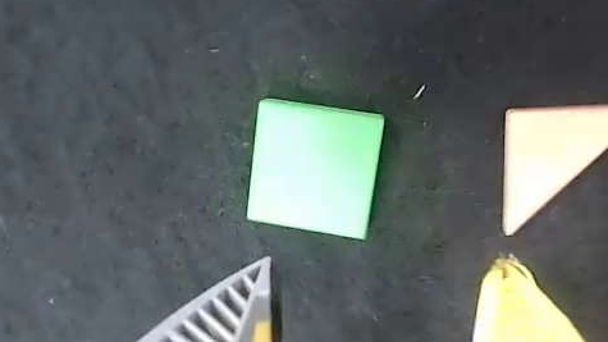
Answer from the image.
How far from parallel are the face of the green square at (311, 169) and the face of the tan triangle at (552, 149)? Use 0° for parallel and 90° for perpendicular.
1 degree.
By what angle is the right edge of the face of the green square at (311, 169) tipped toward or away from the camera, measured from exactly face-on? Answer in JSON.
{"direction": "toward", "degrees": 7}
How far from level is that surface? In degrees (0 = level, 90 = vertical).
2 degrees.
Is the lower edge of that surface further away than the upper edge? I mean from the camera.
Yes.
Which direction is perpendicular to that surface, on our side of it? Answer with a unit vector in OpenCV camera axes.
(-0.13, 0.20, -0.97)
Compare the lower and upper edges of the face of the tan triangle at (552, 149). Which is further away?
The lower edge.
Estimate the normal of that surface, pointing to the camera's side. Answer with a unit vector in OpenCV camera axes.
(-0.14, 0.21, -0.97)
